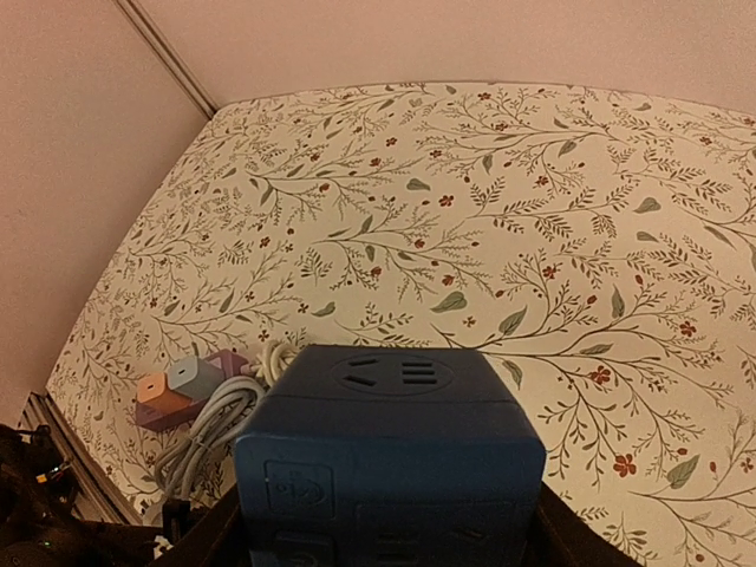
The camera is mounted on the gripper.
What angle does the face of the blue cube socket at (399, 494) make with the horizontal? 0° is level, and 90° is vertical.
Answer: 39°.
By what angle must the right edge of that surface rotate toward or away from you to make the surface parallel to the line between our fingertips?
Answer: Turn it 1° away from me.
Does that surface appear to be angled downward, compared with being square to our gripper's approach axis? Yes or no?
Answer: No.
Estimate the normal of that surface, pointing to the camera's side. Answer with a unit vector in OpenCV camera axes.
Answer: (-0.03, 0.06, -1.00)
